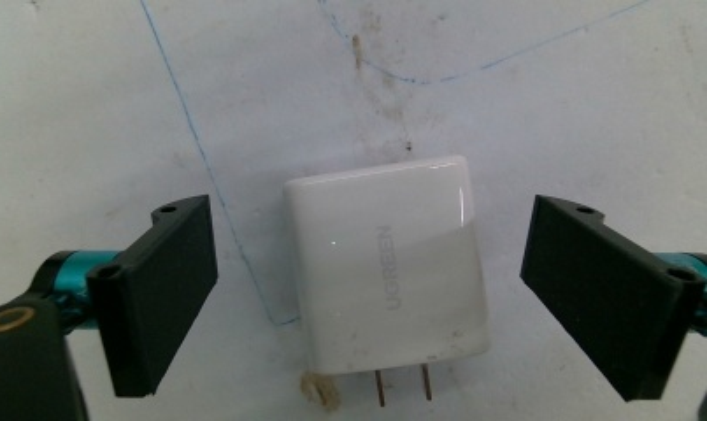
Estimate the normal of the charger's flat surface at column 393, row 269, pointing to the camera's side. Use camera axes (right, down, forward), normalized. (0.02, 0.01, -1.00)
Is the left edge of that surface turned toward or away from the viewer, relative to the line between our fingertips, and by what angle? Away by 2 degrees
